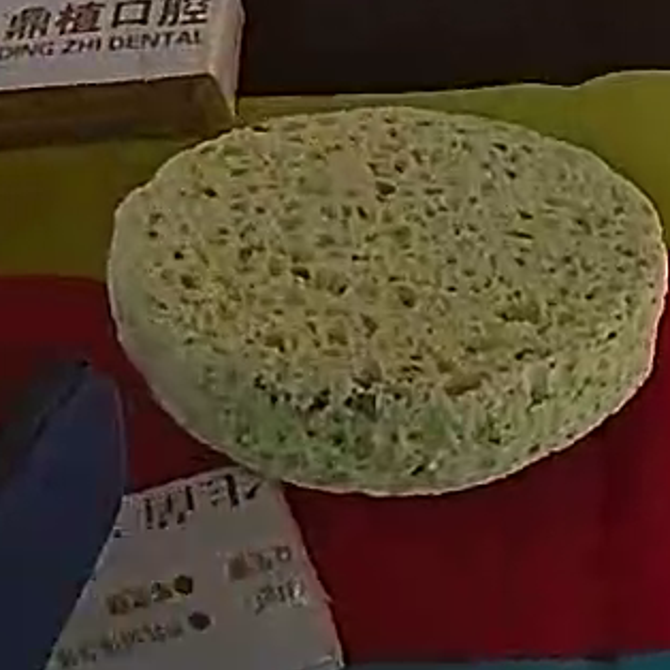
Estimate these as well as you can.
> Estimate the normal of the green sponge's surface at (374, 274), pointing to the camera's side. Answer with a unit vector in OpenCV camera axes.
x=-0.02, y=-0.80, z=-0.60
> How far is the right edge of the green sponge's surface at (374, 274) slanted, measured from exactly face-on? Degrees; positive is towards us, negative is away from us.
0
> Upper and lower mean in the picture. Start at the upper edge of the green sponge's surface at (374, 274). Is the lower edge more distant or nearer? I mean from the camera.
nearer
